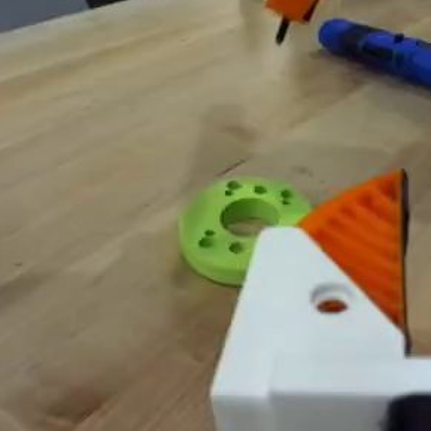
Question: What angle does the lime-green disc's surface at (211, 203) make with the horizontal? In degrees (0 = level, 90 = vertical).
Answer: 1°

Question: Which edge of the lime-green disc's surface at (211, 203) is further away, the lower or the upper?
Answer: Upper

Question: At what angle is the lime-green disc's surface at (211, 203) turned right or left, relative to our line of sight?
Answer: Left by 5°

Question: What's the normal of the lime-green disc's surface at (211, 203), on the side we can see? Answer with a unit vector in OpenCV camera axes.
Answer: (-0.05, -0.73, -0.68)

